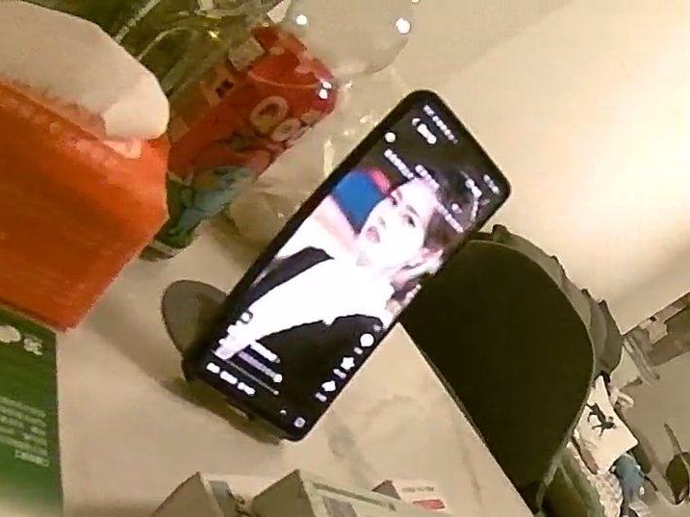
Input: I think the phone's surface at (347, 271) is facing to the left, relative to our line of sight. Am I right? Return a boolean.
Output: false
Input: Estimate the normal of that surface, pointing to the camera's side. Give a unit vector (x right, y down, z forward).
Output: x=0.42, y=0.24, z=-0.87
